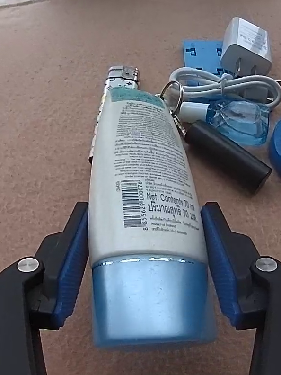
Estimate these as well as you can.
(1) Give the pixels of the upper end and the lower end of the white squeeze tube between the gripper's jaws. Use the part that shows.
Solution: (127, 66) and (156, 349)
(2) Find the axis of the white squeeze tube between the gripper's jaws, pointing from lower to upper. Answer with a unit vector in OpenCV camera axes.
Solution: x=-0.08, y=-0.82, z=0.56
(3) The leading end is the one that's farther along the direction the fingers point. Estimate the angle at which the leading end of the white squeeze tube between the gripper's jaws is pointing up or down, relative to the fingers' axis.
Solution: 30 degrees up
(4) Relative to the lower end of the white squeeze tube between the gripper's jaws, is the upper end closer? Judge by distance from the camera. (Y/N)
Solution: N
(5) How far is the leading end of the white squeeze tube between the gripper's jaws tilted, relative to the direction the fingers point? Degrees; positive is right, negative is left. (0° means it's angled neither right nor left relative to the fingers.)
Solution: -6
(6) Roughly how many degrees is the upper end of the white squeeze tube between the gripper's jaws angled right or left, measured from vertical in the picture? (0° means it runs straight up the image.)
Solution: 6 degrees left
